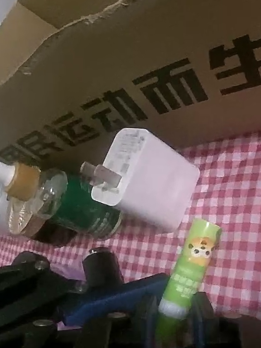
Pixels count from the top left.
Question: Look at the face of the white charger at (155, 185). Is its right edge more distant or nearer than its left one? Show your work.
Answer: Normal (right, down, forward): (0.60, 0.13, -0.79)
Result: More distant

